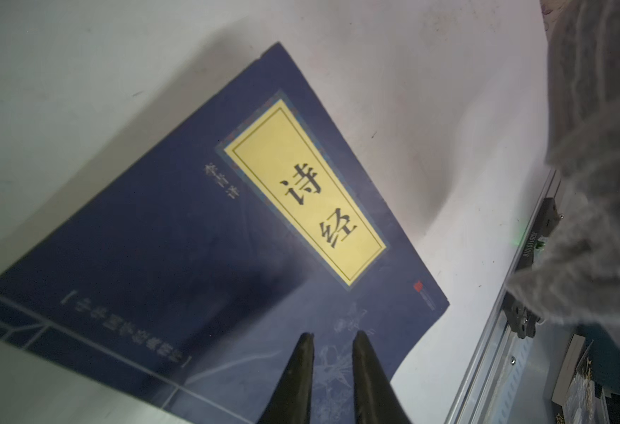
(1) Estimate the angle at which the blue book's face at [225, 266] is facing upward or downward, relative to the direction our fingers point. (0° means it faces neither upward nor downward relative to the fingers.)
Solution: 13° upward.
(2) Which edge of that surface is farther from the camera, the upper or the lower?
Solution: The lower edge.
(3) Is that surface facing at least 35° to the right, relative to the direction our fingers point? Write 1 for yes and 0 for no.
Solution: 0
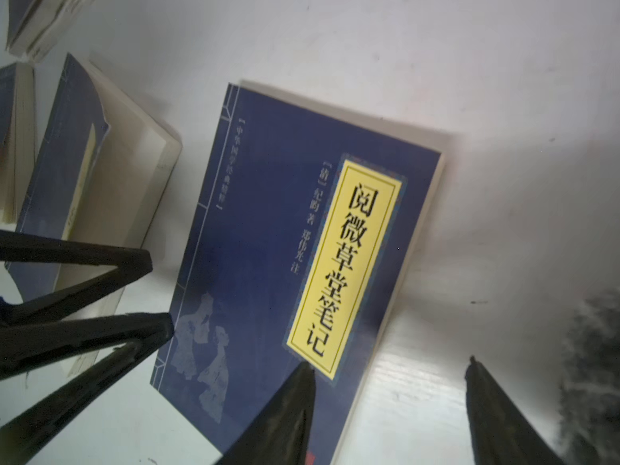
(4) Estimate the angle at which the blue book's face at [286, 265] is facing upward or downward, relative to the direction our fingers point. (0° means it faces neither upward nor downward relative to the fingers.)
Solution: 25° upward.
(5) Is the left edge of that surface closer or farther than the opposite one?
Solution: Farther.
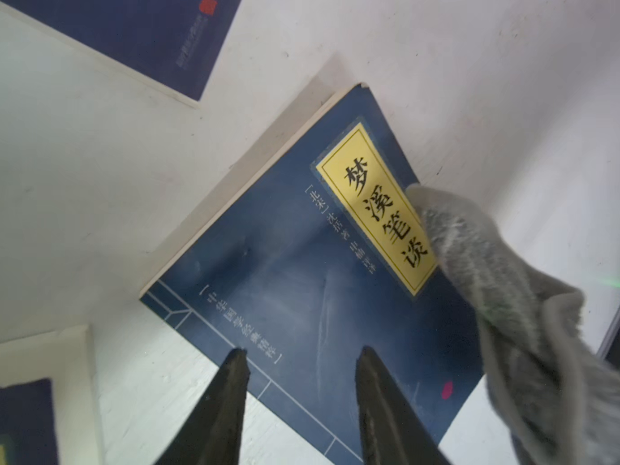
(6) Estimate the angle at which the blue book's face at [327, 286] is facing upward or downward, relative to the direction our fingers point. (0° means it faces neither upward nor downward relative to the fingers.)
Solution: 21° upward.
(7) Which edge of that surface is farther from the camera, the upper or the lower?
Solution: The lower edge.
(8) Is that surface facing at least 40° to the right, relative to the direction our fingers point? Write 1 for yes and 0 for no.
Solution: 0
